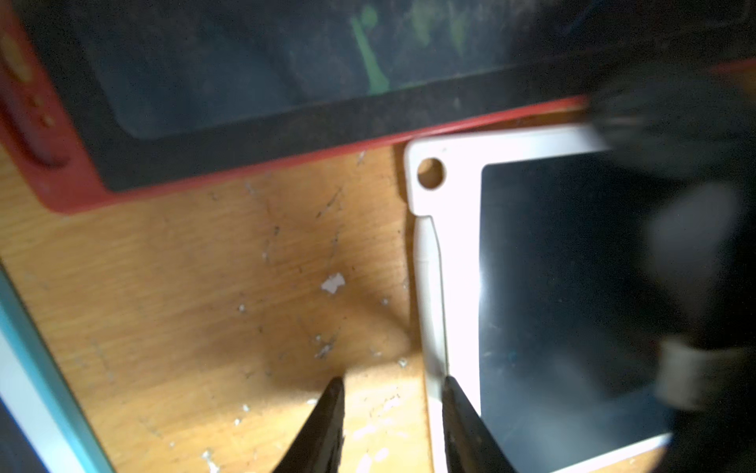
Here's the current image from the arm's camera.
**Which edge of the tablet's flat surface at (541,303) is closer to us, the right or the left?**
The left edge

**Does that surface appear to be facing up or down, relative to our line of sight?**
Down

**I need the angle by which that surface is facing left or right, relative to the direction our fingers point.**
Right by 9 deg

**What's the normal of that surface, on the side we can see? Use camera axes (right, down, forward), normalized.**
[0.14, 0.32, -0.94]

